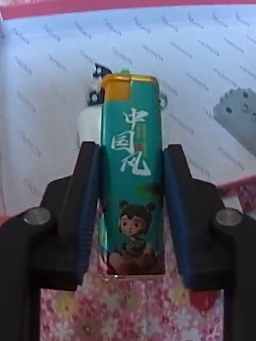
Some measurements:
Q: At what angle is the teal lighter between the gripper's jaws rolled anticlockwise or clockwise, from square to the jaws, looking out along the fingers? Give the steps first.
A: Ends: upper (130, 73); lower (132, 276)
Axis, lower to upper (right, down, forward): x=-0.01, y=-0.98, z=0.19
Fingers: x=-0.01, y=-0.54, z=0.84
Result: Anticlockwise by 1°
